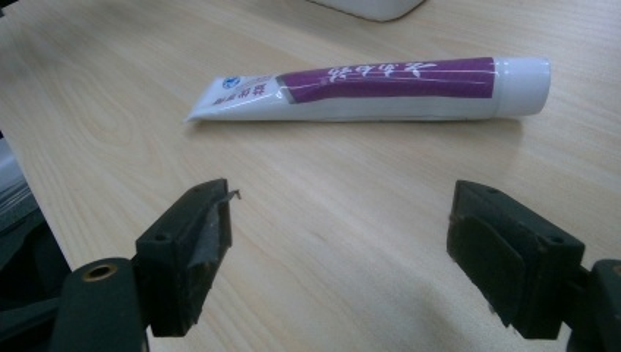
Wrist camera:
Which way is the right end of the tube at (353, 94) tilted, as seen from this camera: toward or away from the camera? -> Toward the camera.
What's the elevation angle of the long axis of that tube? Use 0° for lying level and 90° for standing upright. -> 4°.
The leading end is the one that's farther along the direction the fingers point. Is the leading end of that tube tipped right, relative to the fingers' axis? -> No.
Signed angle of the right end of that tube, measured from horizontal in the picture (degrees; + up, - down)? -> 3
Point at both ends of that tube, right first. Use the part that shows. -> (549, 86) and (184, 102)
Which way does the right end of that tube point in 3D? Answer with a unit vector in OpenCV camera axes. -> x=0.95, y=0.04, z=-0.32
